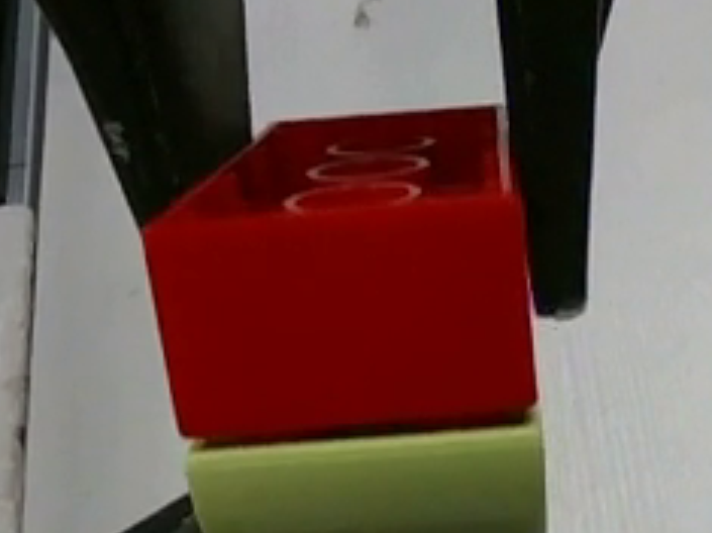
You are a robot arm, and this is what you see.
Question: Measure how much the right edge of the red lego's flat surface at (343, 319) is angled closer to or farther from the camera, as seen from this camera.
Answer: Closer by 8 degrees

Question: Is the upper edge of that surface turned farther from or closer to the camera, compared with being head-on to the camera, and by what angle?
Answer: Closer by 17 degrees

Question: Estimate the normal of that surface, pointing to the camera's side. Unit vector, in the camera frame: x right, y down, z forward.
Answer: x=-0.13, y=0.25, z=-0.96

